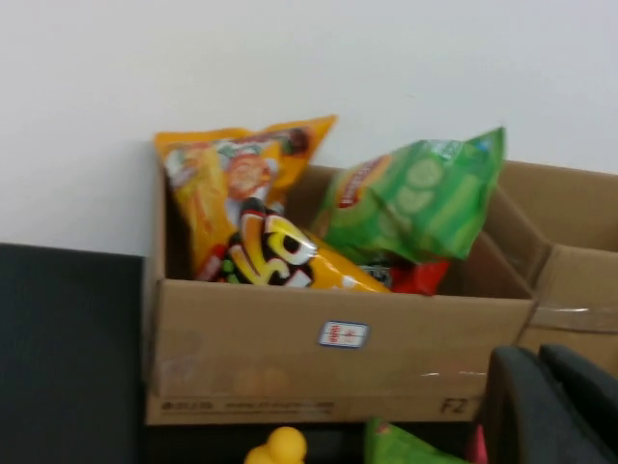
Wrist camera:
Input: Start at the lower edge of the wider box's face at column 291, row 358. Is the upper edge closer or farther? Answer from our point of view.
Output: closer
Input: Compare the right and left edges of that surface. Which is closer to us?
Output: left
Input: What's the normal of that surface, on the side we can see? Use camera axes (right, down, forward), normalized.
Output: (0.17, 0.60, -0.78)
